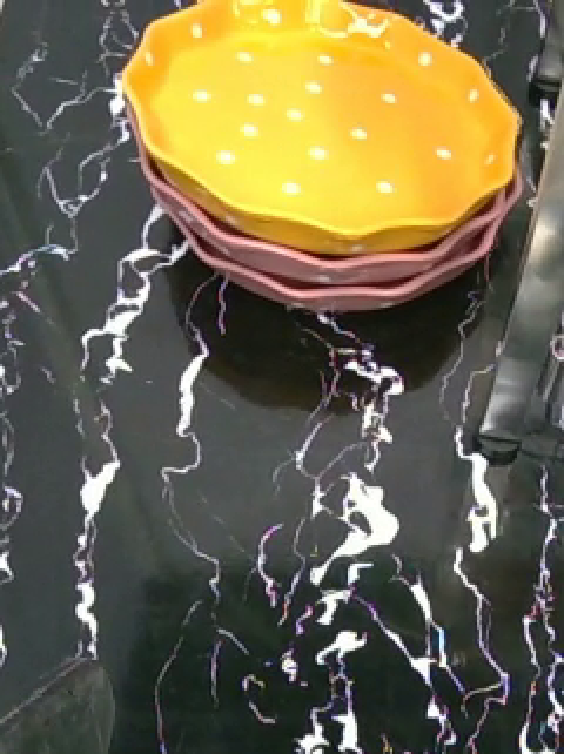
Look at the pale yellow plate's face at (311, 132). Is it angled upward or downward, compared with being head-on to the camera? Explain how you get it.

Normal (right, down, forward): [0.09, -0.67, -0.73]
Result: up

